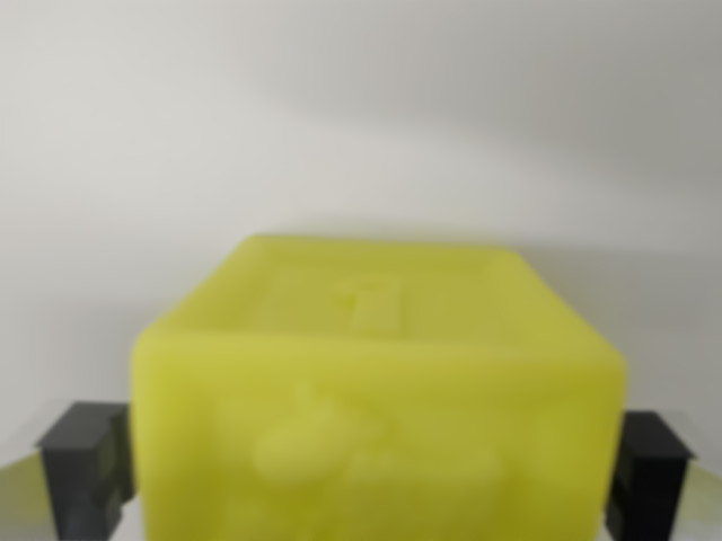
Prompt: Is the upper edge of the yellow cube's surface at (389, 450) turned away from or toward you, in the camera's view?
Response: Toward

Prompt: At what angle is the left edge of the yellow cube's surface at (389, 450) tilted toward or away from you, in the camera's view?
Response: Toward by 3°

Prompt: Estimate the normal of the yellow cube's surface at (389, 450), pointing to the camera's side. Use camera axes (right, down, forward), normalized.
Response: (0.00, 0.24, -0.97)

